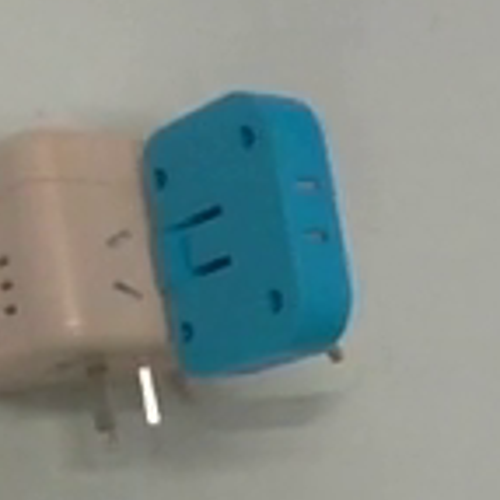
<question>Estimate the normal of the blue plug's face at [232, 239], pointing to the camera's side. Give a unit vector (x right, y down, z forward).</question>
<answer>x=-0.79, y=0.01, z=-0.61</answer>
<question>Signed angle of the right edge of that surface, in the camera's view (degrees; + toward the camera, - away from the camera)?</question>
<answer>53</answer>
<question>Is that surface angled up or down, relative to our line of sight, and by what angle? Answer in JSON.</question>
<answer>{"direction": "none", "degrees": 0}</answer>
